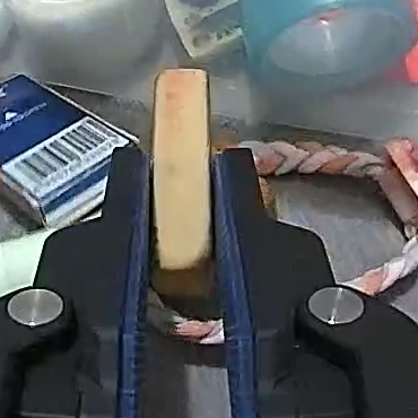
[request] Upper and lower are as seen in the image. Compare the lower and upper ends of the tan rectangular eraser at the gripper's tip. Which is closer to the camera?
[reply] lower
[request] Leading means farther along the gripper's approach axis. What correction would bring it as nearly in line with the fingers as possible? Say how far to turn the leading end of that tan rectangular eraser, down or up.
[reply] turn it down by 26 degrees
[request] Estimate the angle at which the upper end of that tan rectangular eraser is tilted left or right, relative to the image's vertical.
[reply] left by 1 degree
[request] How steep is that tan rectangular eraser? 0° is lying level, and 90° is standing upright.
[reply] 3 degrees
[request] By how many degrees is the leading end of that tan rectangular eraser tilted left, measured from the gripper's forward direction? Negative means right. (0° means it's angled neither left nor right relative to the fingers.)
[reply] 1
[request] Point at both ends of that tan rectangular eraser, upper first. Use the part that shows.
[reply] <180, 69> and <185, 297>
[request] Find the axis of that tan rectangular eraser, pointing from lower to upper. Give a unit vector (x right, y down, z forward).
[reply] [-0.04, -0.85, 0.52]
